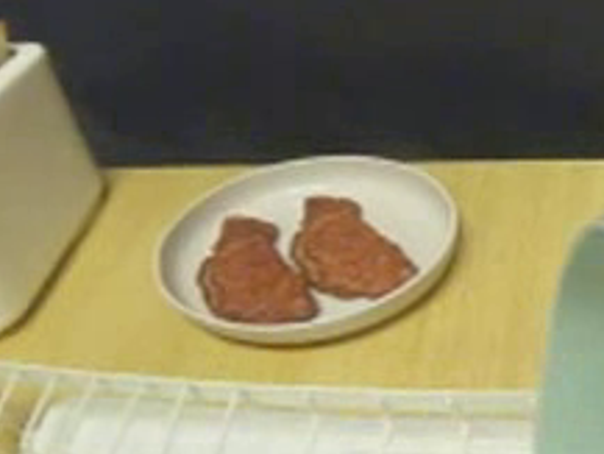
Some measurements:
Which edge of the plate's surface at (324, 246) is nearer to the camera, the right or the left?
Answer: the right edge
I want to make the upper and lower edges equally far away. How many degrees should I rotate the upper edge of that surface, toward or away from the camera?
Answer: turn it toward the camera by 52 degrees
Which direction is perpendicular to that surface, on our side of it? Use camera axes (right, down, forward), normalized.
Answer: x=-0.17, y=-0.79, z=-0.58
